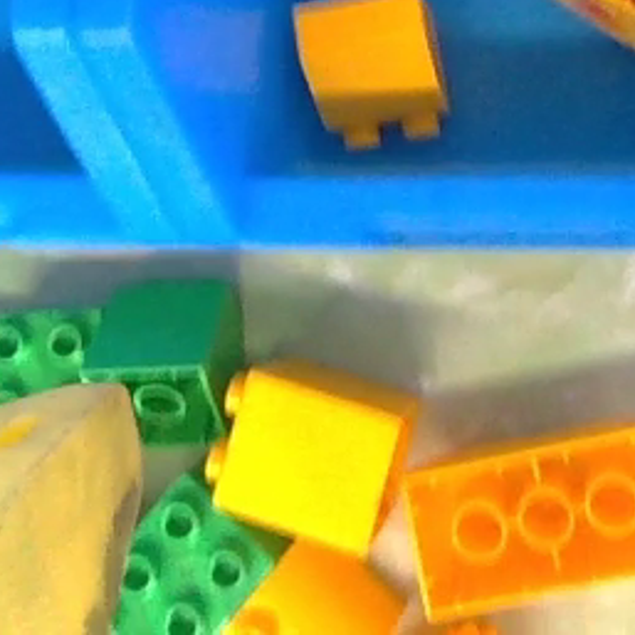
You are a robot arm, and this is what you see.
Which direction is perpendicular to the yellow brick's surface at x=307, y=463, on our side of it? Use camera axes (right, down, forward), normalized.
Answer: (-0.24, 0.09, -0.97)
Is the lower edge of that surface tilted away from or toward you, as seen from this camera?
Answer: Away
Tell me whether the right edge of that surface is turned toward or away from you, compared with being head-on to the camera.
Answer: Toward
